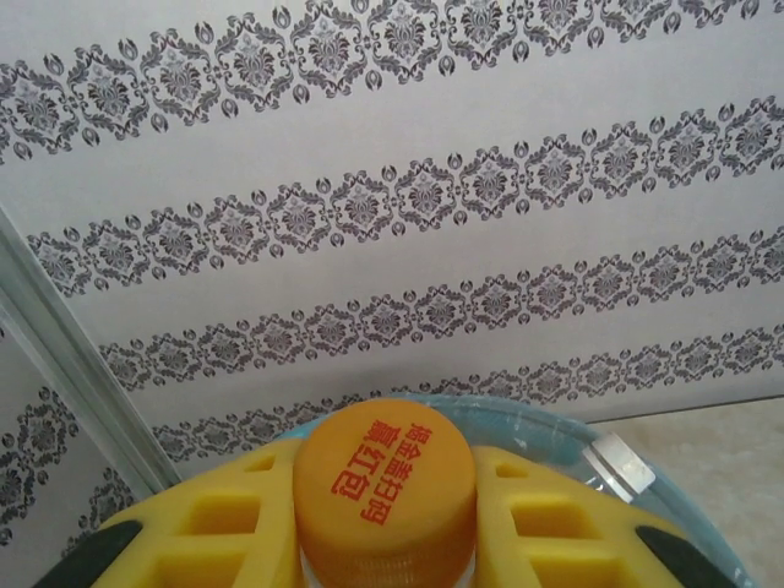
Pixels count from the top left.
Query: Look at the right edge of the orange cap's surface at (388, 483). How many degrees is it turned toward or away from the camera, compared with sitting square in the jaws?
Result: 0°
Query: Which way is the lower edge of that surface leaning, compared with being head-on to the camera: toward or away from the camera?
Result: Toward
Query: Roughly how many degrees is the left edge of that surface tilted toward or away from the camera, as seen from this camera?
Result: 0°
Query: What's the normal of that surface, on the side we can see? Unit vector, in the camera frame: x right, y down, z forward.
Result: (0.01, -0.80, -0.60)
